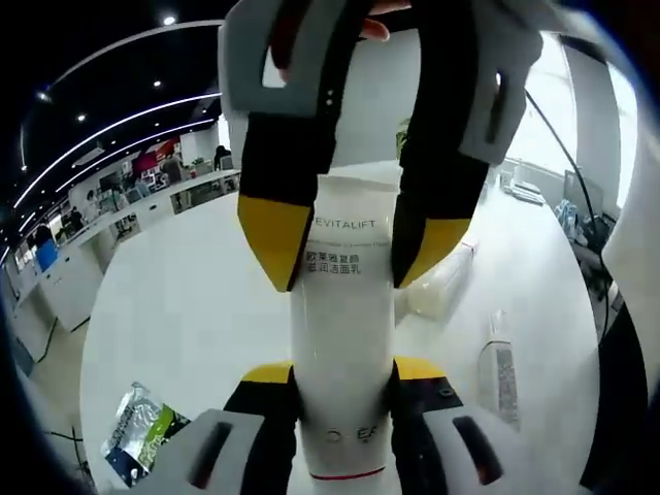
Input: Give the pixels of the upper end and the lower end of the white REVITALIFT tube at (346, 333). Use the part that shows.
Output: (348, 177) and (340, 483)
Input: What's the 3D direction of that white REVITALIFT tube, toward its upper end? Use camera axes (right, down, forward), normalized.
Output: [0.04, -0.95, 0.30]
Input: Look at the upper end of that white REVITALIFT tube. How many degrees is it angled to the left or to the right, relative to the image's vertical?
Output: 2 degrees to the right.
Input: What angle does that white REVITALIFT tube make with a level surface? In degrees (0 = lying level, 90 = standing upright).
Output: 43 degrees.
